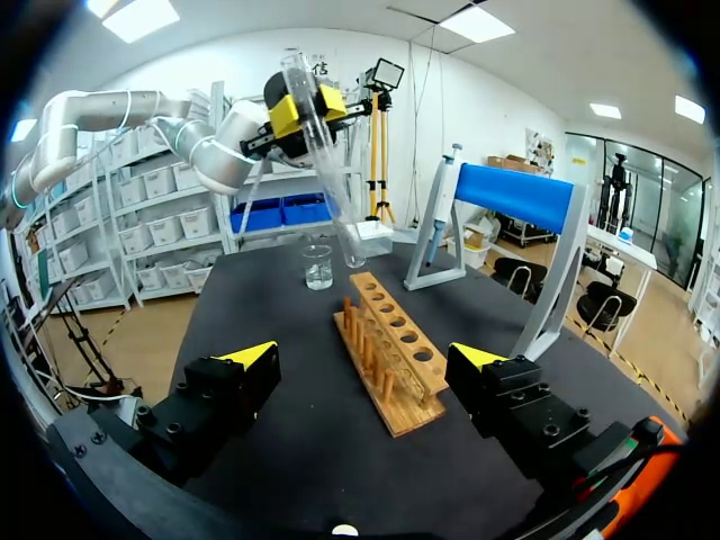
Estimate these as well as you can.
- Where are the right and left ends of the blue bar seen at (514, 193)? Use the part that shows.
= (568, 210) and (457, 181)
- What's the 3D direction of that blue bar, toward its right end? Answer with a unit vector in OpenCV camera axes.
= x=0.35, y=0.41, z=-0.84
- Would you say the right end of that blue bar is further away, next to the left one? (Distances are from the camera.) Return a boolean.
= False
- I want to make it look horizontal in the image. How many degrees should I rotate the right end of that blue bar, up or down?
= Turn it 15° up.
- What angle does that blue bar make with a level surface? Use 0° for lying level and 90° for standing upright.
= 1°.
